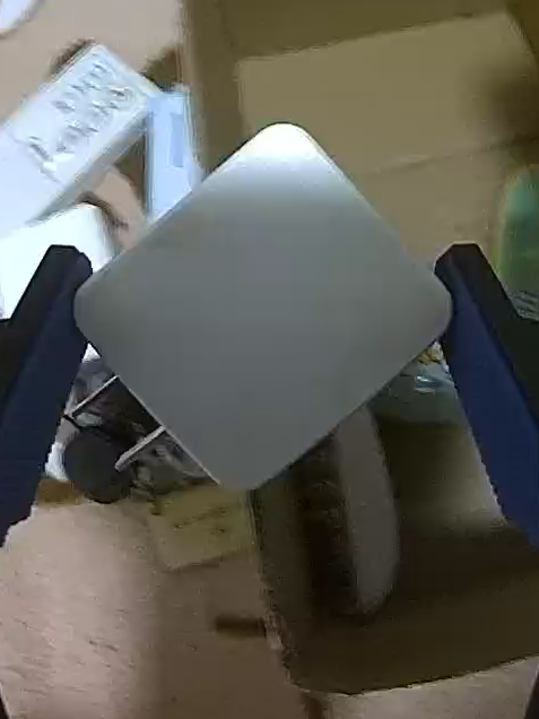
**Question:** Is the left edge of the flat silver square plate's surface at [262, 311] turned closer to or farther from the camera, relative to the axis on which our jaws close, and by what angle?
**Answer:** 3° farther

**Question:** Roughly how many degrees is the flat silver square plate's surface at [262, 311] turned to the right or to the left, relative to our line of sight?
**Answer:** 2° left

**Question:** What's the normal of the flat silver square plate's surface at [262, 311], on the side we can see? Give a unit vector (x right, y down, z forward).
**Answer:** (-0.03, 0.18, -0.98)

